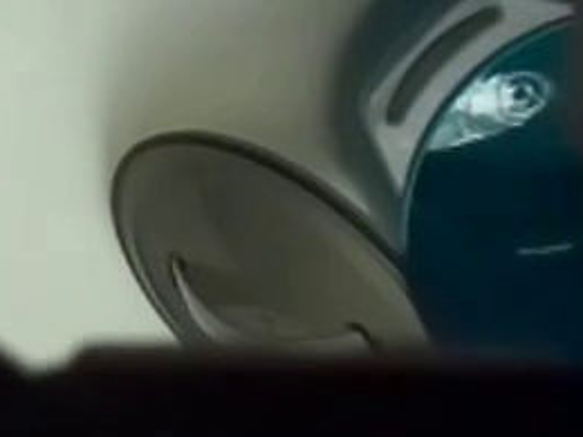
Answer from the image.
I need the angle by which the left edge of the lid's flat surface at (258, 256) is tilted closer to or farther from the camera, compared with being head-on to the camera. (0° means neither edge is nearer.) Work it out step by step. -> Normal (right, down, forward): x=-0.61, y=-0.16, z=-0.78
Result: 39 degrees farther from the camera
